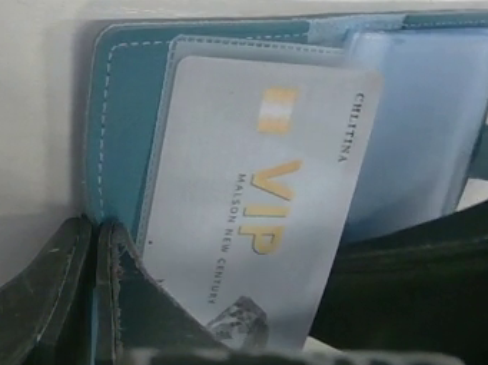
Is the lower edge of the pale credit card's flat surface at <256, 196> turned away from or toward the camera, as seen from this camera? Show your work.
Normal (right, down, forward): [0.43, 0.41, -0.80]
Result: away from the camera
